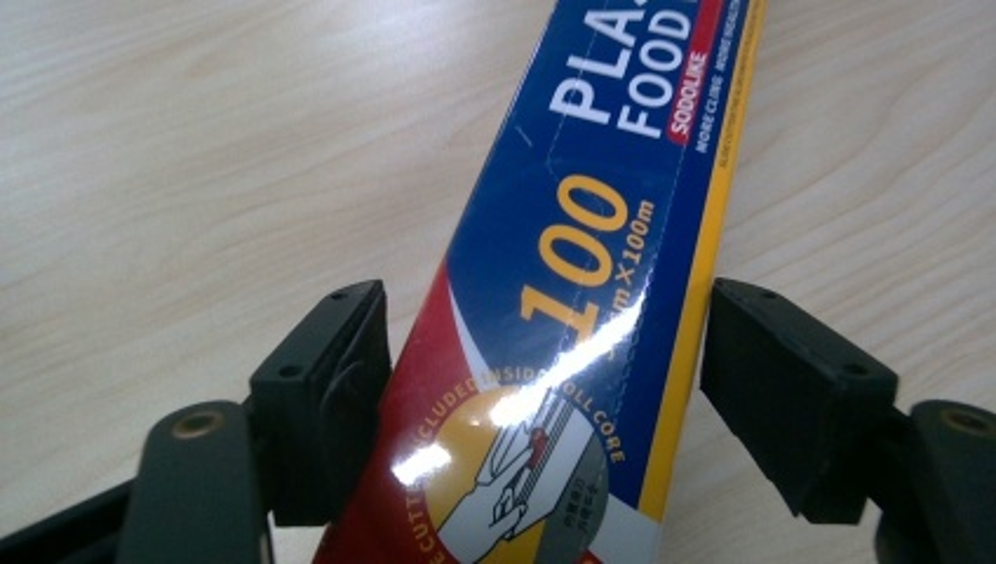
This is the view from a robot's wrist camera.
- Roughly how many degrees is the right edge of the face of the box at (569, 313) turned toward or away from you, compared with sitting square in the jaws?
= Away by 1°.
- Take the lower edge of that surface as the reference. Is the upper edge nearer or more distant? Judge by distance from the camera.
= More distant.
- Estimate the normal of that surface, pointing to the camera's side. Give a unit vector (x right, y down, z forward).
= [0.01, -0.37, -0.93]
